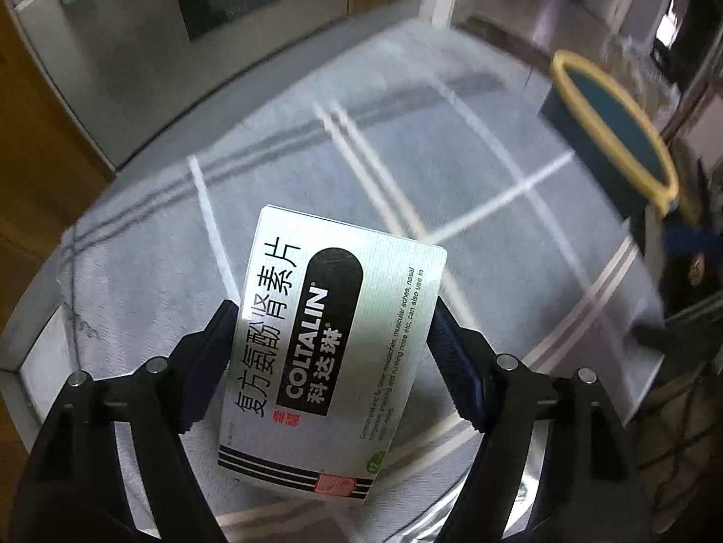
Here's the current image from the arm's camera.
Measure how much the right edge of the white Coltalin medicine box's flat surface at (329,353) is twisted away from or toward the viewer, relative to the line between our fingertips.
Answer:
1° toward.
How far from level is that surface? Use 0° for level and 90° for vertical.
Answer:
21°.
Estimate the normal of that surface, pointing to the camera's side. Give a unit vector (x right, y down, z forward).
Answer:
(0.10, 0.06, -0.99)
